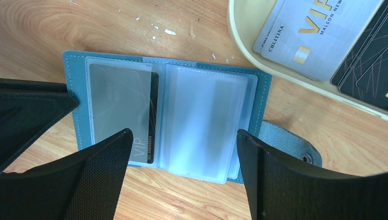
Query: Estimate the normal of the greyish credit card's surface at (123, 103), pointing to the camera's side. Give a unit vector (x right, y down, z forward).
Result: [-0.04, 0.37, -0.93]
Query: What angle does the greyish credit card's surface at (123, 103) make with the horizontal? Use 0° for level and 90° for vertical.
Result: 4°
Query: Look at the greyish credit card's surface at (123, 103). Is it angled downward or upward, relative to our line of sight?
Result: downward
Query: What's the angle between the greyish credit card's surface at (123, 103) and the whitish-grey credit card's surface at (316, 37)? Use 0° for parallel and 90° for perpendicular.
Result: 4°
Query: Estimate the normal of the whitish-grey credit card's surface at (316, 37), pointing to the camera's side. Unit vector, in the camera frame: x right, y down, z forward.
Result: [-0.10, 0.34, -0.94]
